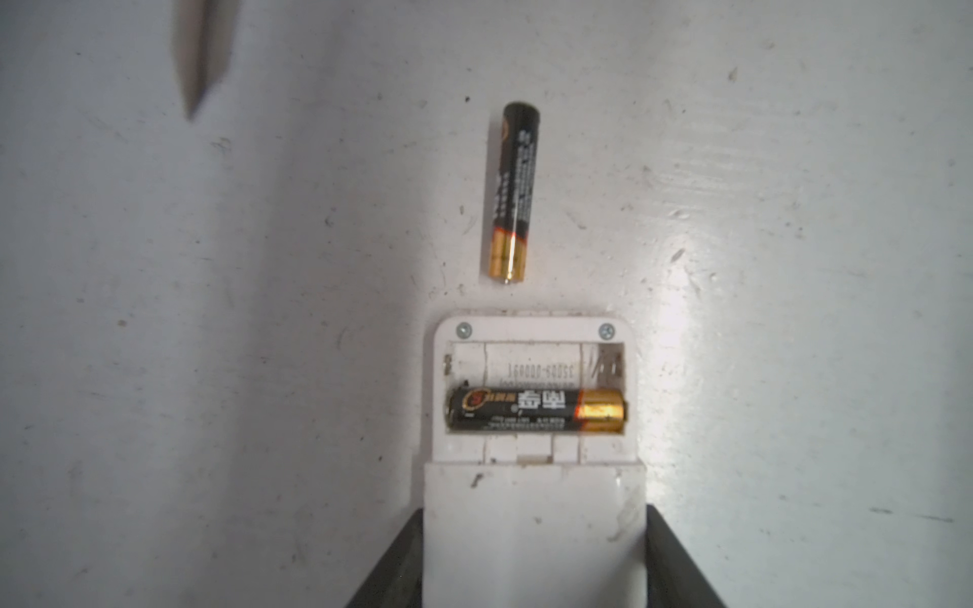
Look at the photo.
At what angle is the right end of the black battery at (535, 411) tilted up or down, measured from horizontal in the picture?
down by 1°

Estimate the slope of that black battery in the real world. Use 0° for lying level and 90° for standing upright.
2°

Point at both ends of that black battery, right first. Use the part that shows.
(626, 413) and (447, 409)

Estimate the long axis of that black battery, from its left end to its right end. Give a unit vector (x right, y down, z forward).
(0.99, 0.00, -0.15)

